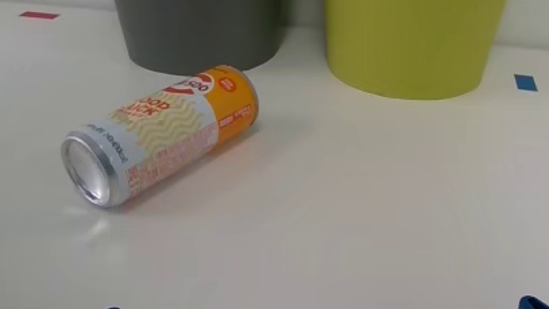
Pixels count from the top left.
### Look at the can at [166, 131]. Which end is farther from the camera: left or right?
The right end.

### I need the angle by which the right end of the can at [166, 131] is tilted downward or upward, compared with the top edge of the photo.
29° upward.

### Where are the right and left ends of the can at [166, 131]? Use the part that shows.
[252, 84] and [73, 182]

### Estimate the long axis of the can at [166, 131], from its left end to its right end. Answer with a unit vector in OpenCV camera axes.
(0.61, -0.44, 0.66)

